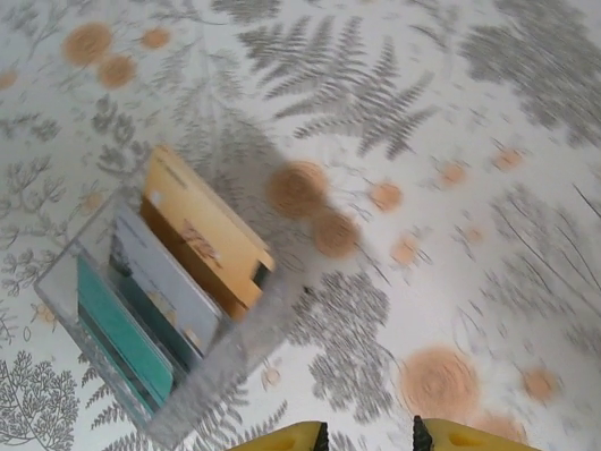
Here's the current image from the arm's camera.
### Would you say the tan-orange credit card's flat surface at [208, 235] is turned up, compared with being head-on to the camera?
no

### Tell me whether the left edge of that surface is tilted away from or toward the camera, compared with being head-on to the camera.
away from the camera

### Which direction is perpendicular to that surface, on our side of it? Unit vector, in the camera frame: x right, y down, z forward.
(-0.66, 0.16, -0.74)

